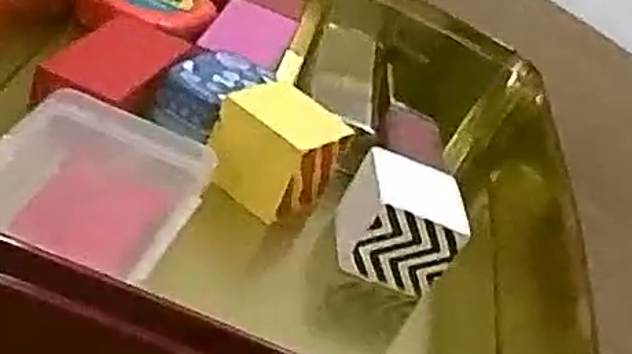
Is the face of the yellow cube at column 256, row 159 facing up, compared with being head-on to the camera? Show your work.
Normal (right, down, forward): x=-0.55, y=0.37, z=-0.75
Result: No.
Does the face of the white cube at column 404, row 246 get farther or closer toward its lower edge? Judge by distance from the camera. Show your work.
Normal (right, down, forward): x=-0.04, y=0.61, z=-0.79
Result: Farther.
